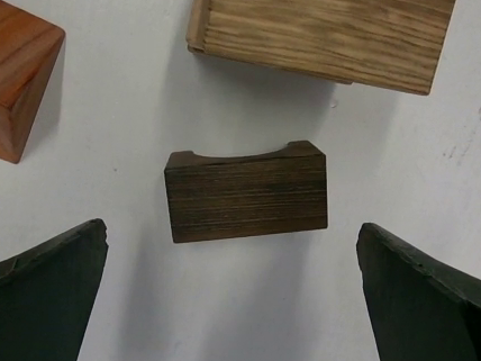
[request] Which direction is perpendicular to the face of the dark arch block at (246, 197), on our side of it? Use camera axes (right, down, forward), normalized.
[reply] (0.05, 0.24, -0.97)
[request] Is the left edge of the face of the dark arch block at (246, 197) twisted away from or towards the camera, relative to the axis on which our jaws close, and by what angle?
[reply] Towards the camera by 4°.
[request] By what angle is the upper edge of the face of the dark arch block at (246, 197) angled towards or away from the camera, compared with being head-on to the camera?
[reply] Towards the camera by 16°.
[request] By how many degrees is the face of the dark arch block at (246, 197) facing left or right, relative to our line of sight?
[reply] Right by 4°.
